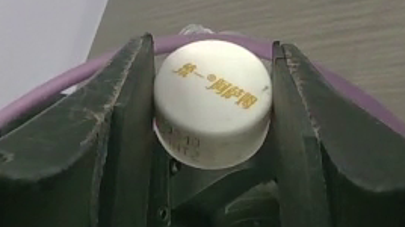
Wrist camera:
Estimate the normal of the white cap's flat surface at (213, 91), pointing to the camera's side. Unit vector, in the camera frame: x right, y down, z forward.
[0.01, -0.46, -0.89]
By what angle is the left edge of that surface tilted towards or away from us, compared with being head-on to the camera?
1° towards
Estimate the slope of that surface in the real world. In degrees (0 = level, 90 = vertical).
42°
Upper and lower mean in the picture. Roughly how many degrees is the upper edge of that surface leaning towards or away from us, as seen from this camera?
29° away
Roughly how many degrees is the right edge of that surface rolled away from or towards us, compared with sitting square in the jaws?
2° away
